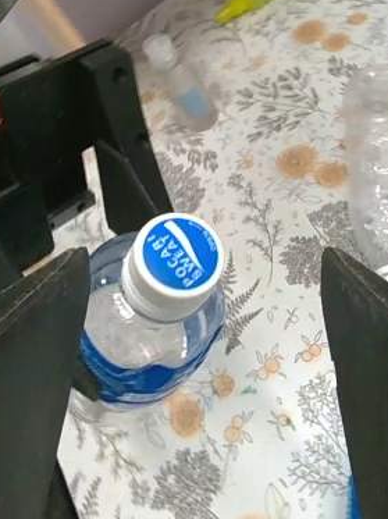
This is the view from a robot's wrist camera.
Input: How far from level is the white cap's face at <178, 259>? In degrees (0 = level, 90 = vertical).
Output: 43 degrees
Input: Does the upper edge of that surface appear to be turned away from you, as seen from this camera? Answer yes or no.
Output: yes
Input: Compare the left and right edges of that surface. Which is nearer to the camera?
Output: left
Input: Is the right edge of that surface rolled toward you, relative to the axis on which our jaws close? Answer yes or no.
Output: no
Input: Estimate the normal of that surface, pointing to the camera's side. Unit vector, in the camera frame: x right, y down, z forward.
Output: x=0.28, y=-0.24, z=-0.93
